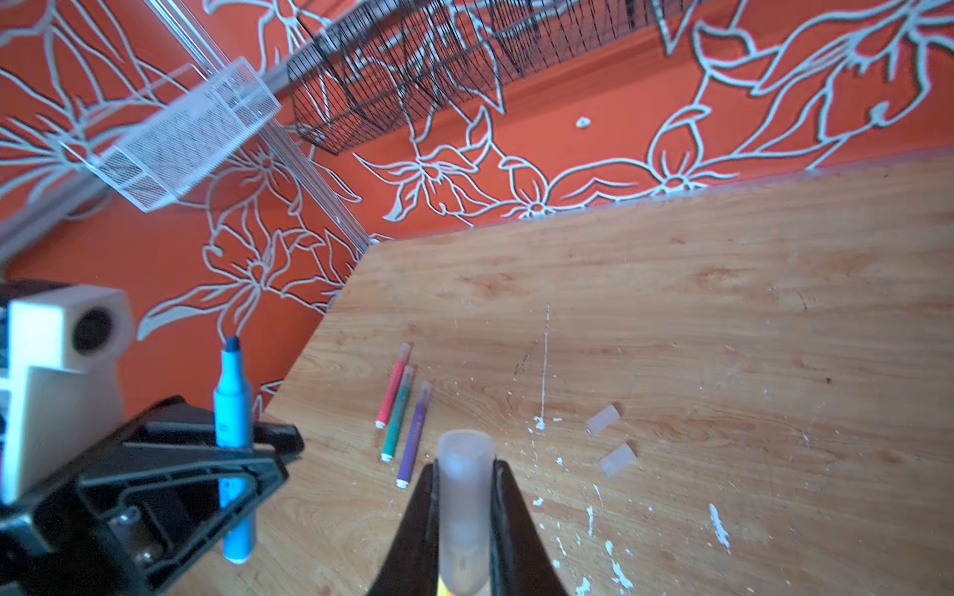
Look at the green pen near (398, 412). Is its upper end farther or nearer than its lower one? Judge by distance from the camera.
Farther.
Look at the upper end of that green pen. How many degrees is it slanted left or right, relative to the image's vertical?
Right by 14 deg.
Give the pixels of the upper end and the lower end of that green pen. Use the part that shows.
(410, 366) and (385, 462)
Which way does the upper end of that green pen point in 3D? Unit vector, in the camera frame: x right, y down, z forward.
x=0.09, y=-0.73, z=0.68
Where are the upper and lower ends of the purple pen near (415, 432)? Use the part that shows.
(427, 382) and (401, 488)
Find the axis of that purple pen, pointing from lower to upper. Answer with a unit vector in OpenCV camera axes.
x=0.14, y=-0.75, z=0.64
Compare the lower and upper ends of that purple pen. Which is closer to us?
The lower end.
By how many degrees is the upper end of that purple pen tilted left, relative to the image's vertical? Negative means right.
-14
